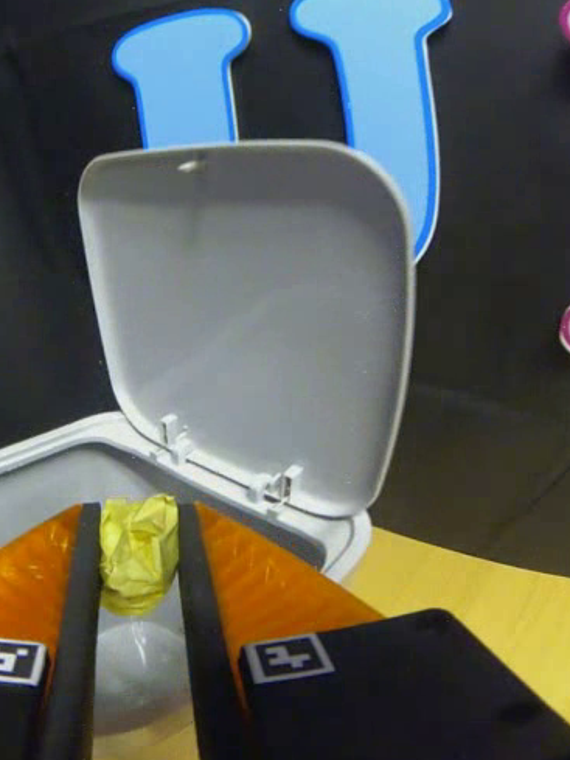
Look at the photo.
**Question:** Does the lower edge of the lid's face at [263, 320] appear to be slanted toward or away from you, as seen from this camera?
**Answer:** away from me

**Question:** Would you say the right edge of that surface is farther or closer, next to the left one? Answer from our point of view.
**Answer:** closer

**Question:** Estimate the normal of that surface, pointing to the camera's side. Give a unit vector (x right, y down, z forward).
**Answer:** (-0.55, 0.43, -0.72)

